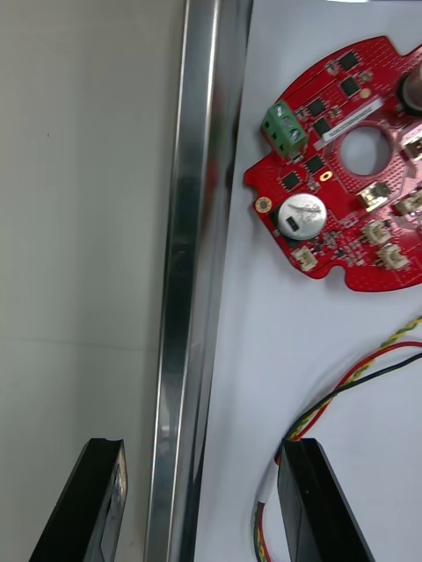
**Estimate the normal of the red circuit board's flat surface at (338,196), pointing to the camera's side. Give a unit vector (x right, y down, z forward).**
x=-0.13, y=0.10, z=-0.99

